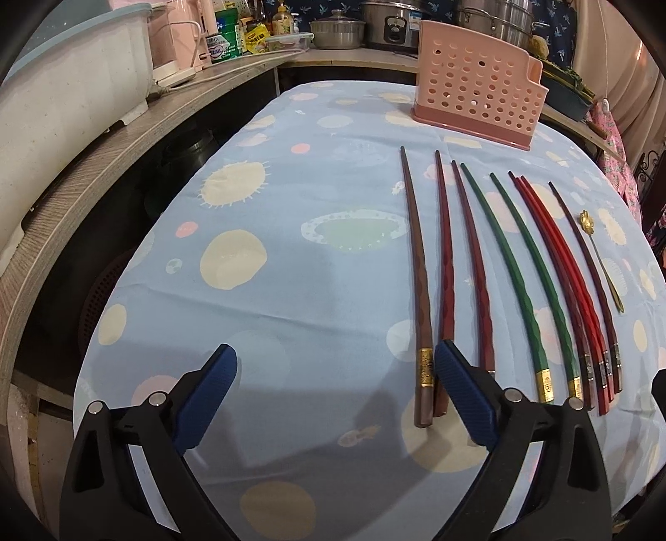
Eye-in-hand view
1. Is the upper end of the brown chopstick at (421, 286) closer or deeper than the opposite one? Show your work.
Ends: upper (401, 146); lower (422, 427)
Axis, lower to upper (right, down, forward): (0.12, -0.82, 0.56)
Result: Deeper.
